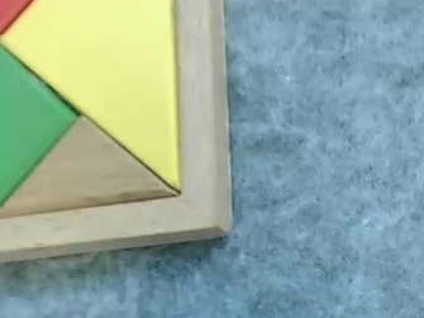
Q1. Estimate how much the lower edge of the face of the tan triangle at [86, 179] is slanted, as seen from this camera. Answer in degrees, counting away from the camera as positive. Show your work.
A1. Normal (right, down, forward): [-0.40, -0.34, -0.85]
Result: -21

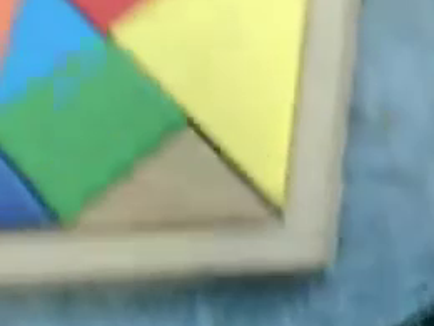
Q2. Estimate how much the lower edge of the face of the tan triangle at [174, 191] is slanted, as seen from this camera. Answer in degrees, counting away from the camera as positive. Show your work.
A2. Normal (right, down, forward): [-0.41, -0.37, -0.83]
Result: -23

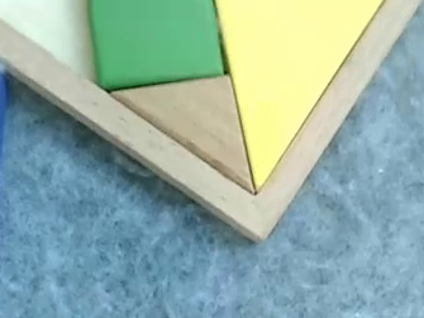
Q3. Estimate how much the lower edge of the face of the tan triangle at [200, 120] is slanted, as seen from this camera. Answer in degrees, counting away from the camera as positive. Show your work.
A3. Normal (right, down, forward): [0.10, -0.25, -0.96]
Result: -18

